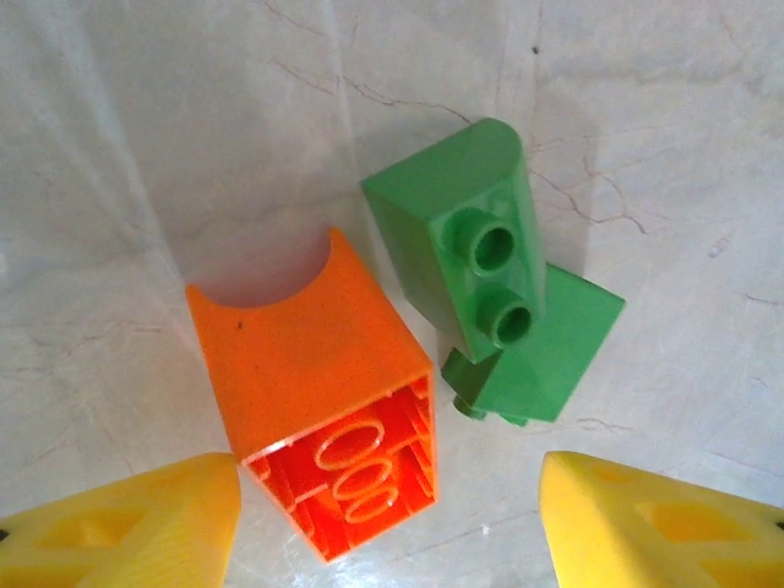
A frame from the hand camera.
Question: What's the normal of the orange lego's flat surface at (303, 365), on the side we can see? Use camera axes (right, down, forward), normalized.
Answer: x=-0.19, y=-0.66, z=-0.73

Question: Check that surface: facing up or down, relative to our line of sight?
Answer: up

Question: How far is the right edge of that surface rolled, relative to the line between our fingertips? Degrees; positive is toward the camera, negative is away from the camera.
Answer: 11

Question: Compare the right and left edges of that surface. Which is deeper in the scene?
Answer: the left edge

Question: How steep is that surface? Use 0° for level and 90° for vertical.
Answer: 75 degrees

